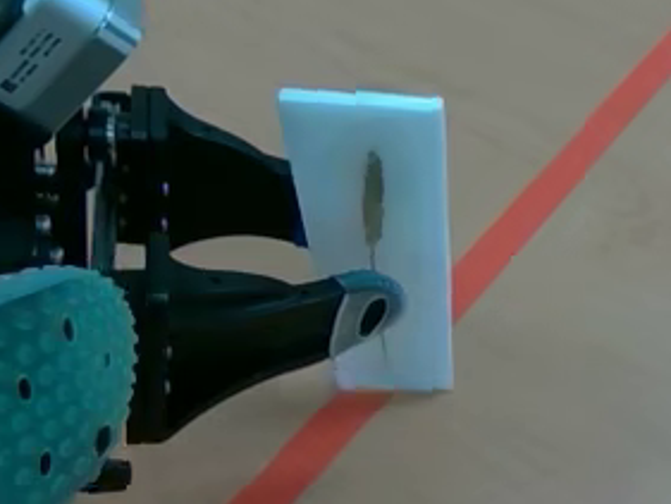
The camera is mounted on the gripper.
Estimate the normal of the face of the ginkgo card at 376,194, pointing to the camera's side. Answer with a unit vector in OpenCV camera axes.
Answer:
x=-0.05, y=0.66, z=-0.75
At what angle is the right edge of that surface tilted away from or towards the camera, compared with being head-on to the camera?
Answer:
2 degrees towards the camera
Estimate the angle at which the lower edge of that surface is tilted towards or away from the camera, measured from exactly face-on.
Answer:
38 degrees away from the camera
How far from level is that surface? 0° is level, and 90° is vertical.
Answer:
83 degrees
